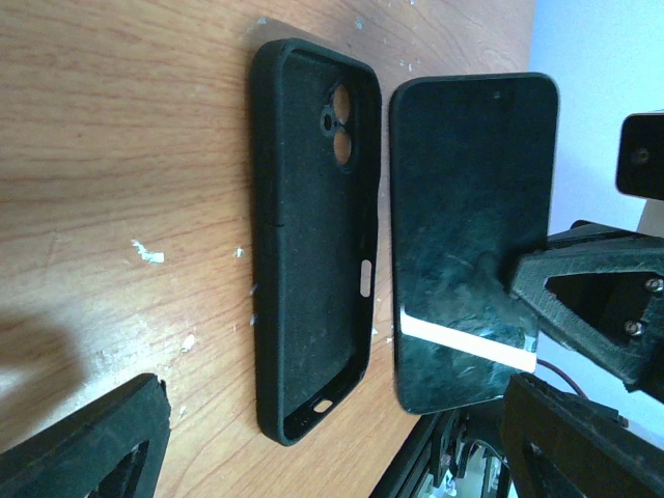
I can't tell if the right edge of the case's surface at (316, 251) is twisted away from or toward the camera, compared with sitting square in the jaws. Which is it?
Away.
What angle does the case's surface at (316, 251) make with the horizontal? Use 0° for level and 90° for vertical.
0 degrees.
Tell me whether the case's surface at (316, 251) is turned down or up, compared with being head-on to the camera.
Down.
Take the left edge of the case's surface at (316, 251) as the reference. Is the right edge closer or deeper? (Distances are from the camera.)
Deeper.
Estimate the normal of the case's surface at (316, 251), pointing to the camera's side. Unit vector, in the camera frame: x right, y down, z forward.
[0.85, 0.13, -0.51]
